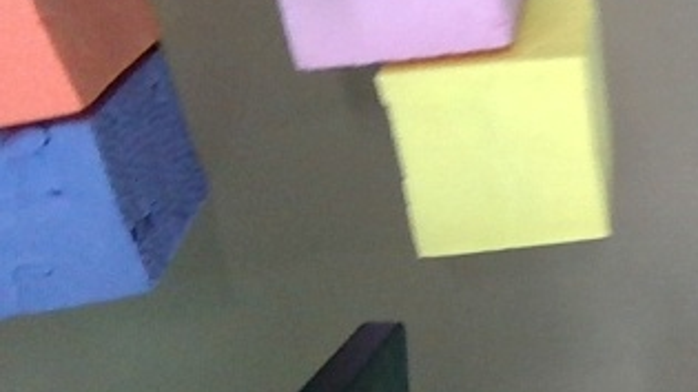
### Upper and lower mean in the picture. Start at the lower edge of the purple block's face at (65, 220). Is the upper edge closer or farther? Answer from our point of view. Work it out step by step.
Normal (right, down, forward): (-0.14, 0.50, -0.85)
Result: closer

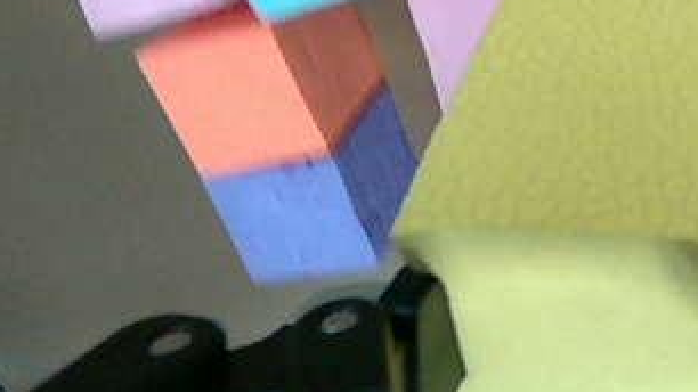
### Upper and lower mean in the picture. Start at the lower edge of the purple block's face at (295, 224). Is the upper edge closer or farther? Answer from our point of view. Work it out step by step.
Normal (right, down, forward): (-0.38, 0.60, -0.71)
Result: closer

